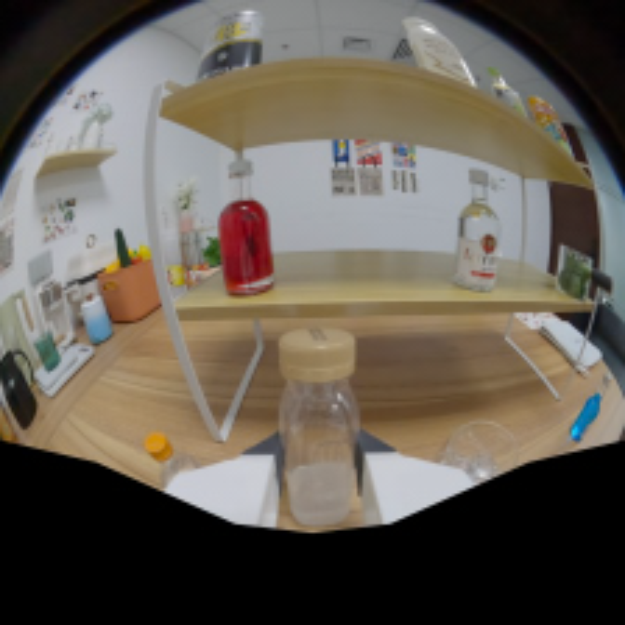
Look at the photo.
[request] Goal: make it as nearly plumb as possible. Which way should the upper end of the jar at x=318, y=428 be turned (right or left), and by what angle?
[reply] 0 degrees
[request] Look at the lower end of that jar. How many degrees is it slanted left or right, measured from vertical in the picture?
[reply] right by 3 degrees
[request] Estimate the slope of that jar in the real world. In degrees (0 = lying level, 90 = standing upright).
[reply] 72 degrees
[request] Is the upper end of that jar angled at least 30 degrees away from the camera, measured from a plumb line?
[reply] no
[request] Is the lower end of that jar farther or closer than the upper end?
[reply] farther
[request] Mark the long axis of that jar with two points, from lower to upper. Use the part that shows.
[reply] x=323, y=524 and x=313, y=327
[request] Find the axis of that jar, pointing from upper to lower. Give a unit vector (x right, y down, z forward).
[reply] x=0.05, y=0.99, z=0.10
